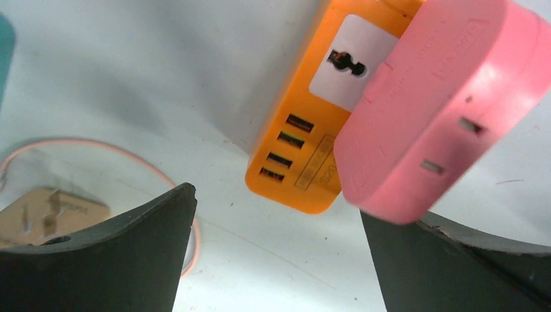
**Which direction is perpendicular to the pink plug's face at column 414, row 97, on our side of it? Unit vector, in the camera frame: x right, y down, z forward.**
x=-0.89, y=-0.41, z=-0.19

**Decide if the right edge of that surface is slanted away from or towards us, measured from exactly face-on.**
towards us

